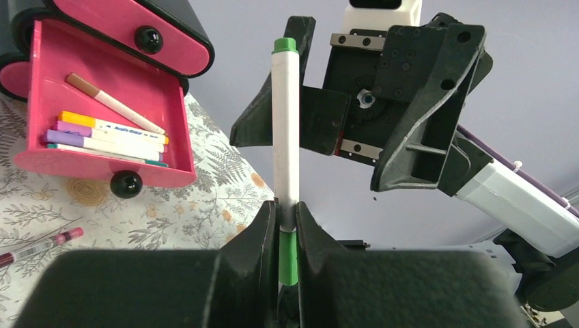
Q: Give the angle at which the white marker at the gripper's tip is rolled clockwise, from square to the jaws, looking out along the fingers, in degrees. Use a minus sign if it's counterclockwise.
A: -1
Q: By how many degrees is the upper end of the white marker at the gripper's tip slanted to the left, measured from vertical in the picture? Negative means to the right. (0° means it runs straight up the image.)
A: 1
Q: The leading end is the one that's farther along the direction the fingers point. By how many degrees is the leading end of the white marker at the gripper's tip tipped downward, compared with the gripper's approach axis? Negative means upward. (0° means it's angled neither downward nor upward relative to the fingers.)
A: -49
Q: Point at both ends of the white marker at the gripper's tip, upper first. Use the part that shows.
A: [285, 37] and [288, 232]
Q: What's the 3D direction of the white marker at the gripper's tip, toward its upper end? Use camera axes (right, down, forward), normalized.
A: x=-0.02, y=-0.99, z=-0.14
